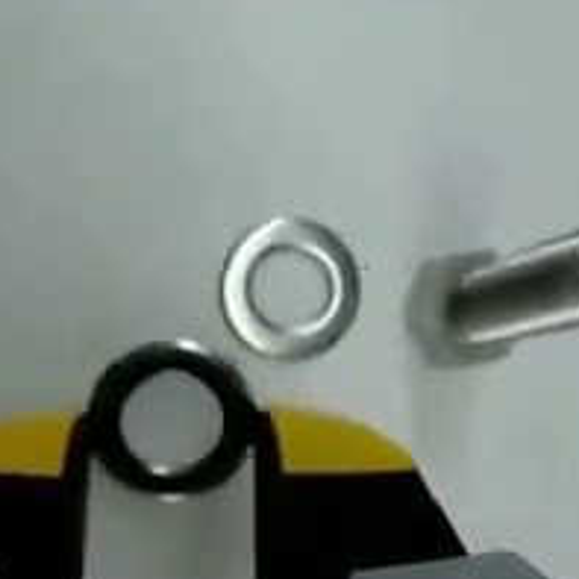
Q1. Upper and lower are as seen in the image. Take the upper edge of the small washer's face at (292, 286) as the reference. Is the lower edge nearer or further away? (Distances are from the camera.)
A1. Nearer

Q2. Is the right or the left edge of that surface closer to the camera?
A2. Left

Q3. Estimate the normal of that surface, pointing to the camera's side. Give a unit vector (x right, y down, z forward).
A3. (0.24, -0.13, -0.96)

